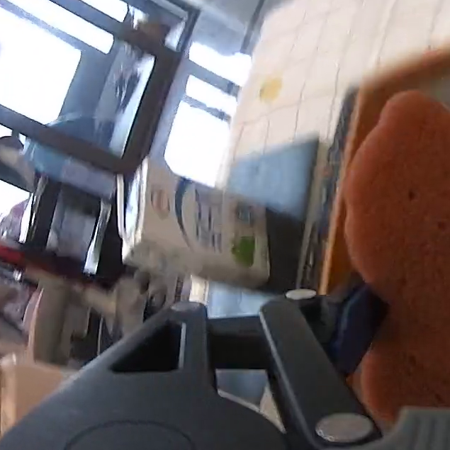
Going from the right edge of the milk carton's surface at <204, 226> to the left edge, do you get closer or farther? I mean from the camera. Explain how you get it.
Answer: Normal (right, down, forward): [0.50, -0.45, -0.74]
Result: closer
